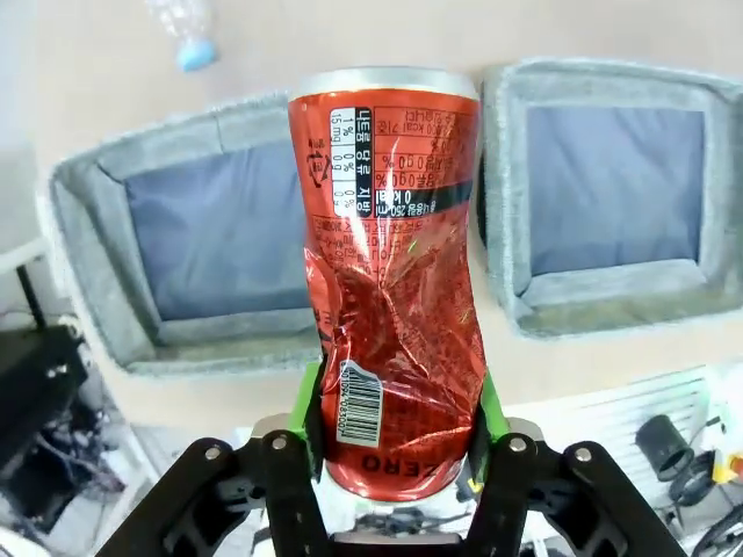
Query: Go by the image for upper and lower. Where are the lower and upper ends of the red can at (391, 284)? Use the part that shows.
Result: (402, 501) and (378, 67)
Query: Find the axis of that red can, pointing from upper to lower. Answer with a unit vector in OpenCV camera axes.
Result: [0.07, 0.95, 0.31]
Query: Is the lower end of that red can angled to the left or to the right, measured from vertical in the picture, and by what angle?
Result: 3 deg to the right
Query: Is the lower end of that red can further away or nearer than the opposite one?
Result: further away
